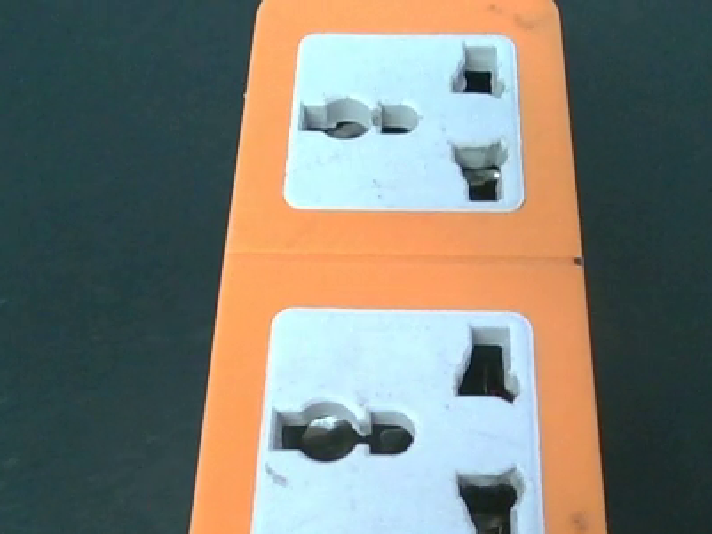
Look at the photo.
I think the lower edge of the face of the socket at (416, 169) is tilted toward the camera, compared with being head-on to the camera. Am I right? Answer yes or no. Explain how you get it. Normal (right, down, forward): (-0.04, -0.54, -0.84)
Result: yes
